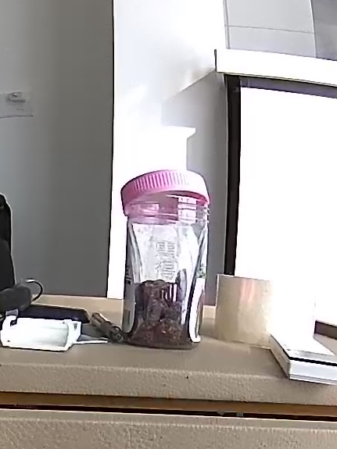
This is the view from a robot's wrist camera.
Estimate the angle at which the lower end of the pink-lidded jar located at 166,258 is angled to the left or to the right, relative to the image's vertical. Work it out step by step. Ends: lower 165,348; upper 163,169
Result: 0°
